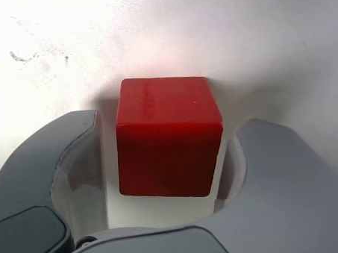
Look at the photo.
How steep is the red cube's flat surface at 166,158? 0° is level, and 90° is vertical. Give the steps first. Normal (right, down, forward): [0.08, 0.53, -0.85]
Up: [0.07, 0.56, -0.82]
Result: 2°
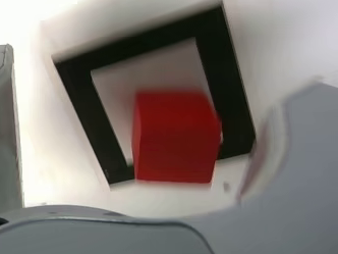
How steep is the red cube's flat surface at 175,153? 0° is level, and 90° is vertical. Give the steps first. Normal (right, down, forward): [0.16, 0.53, -0.83]
Up: [0.14, 0.55, -0.82]
Result: 2°
